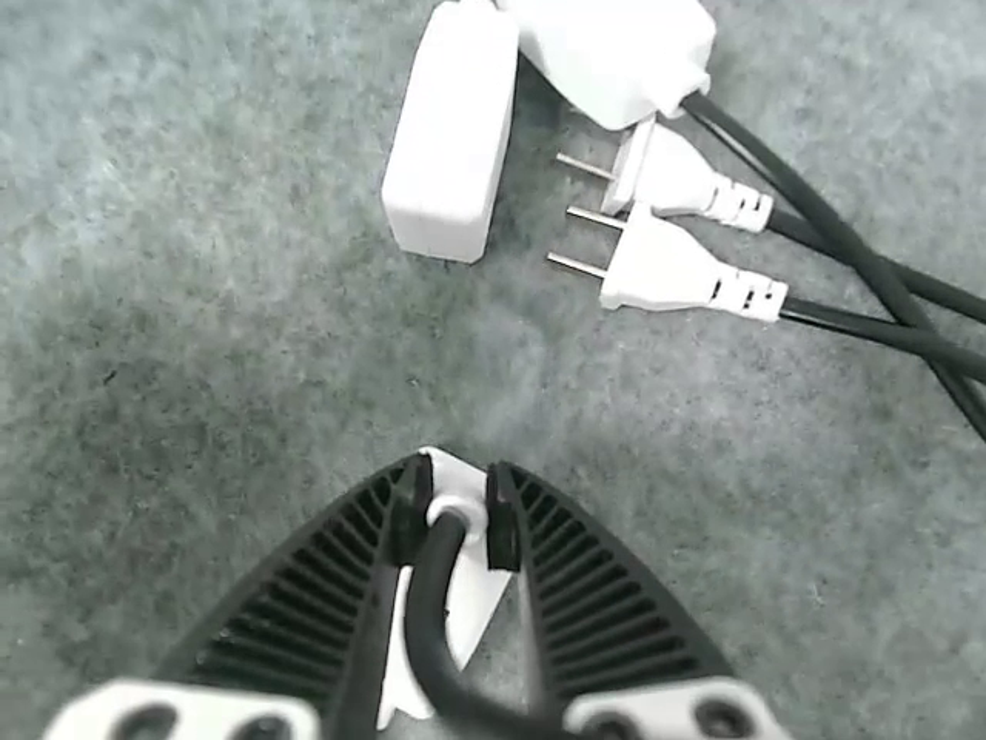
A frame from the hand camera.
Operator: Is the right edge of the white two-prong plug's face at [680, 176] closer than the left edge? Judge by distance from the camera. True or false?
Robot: False.
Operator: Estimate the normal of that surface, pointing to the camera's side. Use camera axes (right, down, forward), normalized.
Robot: [0.19, 0.09, -0.98]
